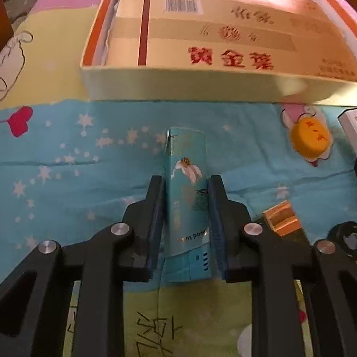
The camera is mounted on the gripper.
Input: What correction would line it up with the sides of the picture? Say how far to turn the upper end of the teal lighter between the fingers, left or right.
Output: Turn it right by 1°.
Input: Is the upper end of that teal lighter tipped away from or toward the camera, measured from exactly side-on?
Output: Away from the camera.
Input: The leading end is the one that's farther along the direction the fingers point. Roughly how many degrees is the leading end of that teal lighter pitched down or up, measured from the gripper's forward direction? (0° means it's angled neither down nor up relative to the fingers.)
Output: Up by 45°.
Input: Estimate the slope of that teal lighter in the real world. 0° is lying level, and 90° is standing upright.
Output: 3°.
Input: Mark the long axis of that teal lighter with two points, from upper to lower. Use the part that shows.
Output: (185, 127) and (187, 281)
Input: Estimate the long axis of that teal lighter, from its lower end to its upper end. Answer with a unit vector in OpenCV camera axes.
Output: [0.00, -0.96, 0.28]
